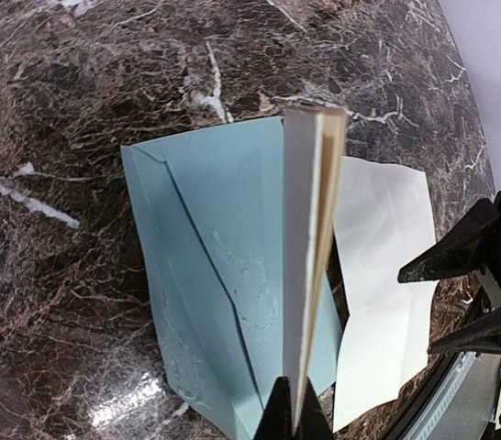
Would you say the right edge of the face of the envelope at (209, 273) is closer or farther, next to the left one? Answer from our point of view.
farther

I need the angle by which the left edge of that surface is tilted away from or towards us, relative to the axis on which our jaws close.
towards by 39 deg

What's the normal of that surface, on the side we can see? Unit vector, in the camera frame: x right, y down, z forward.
[0.53, -0.06, -0.85]

